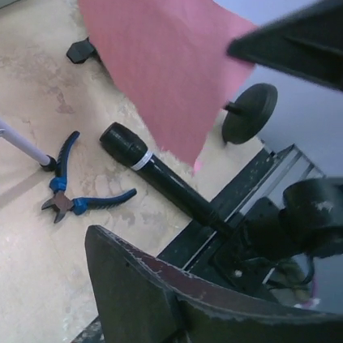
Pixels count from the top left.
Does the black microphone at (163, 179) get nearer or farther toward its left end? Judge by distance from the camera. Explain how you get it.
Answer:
Ends: left (105, 130); right (229, 235)
Axis, right to left (right, down, forward): x=-0.69, y=-0.64, z=-0.35
Result: Nearer
